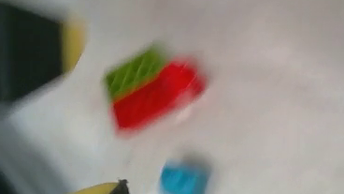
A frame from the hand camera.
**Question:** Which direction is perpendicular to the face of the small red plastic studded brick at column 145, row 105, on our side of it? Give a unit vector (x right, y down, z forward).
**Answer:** (-0.47, -0.18, -0.86)

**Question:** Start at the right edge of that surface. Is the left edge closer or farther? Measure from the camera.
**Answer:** farther

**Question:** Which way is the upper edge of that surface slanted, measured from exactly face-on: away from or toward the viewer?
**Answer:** away from the viewer

